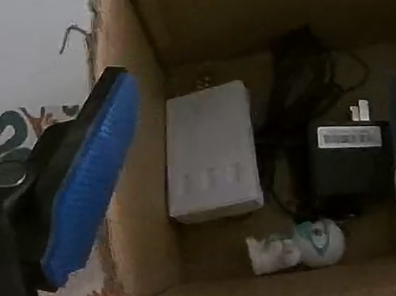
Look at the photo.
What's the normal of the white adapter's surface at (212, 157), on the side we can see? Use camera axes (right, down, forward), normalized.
[-0.38, -0.43, -0.82]
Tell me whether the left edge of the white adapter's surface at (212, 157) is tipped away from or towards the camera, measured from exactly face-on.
Away.
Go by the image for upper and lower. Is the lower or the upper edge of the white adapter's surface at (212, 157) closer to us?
Lower.
